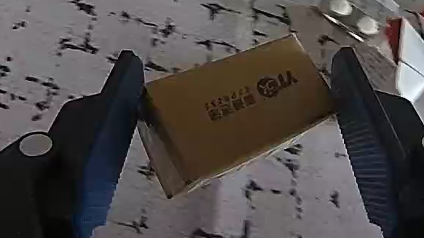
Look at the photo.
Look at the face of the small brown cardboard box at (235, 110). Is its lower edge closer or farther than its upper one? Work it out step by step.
Normal (right, down, forward): (0.21, -0.38, -0.90)
Result: closer

